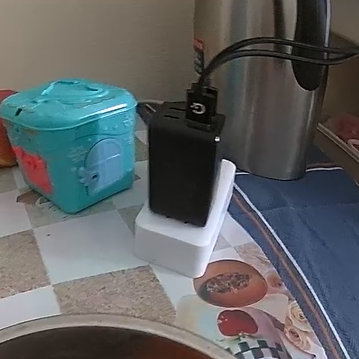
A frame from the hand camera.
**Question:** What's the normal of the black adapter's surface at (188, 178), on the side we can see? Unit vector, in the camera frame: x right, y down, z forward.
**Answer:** x=-0.22, y=0.53, z=-0.82

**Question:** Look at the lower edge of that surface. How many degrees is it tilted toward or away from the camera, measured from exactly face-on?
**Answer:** away from the camera by 32 degrees

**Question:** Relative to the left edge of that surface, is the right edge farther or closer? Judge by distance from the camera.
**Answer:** closer

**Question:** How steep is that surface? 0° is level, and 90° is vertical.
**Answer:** 89 degrees

